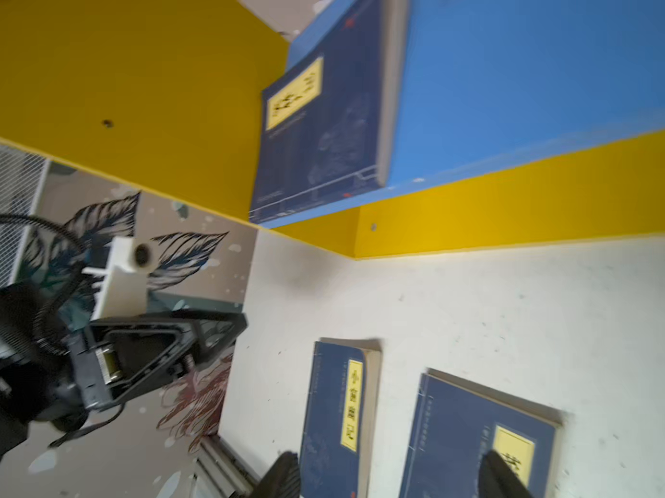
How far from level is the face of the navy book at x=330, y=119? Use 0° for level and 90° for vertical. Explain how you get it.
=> Normal (right, down, forward): x=-0.80, y=-0.17, z=-0.57
Up: x=-0.79, y=-0.26, z=-0.56
Result: 5°
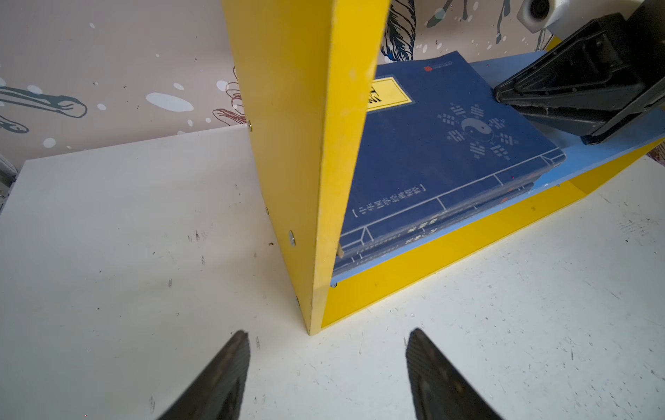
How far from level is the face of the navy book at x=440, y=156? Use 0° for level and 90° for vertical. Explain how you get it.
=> Normal (right, down, forward): x=0.11, y=-0.48, z=-0.87
Up: x=0.09, y=-0.59, z=-0.80
Result: 8°
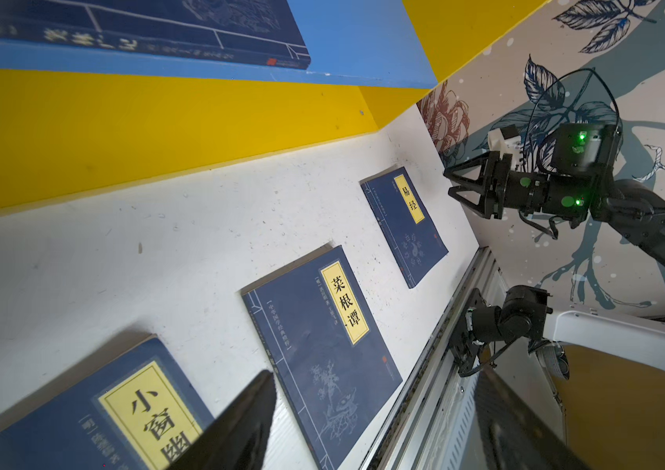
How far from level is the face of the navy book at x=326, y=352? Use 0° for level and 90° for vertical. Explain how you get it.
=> Normal (right, down, forward): x=0.57, y=-0.29, z=-0.77
Up: x=0.61, y=-0.30, z=-0.73
Result: 3°
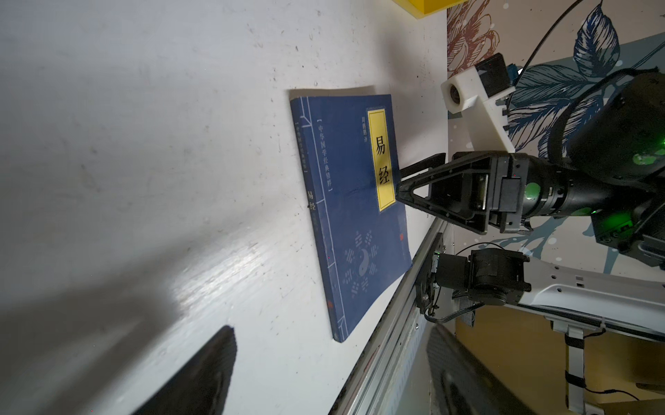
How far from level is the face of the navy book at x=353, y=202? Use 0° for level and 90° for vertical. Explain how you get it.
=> Normal (right, down, forward): x=0.76, y=0.07, z=-0.65
Up: x=0.82, y=0.06, z=-0.57
Result: 6°
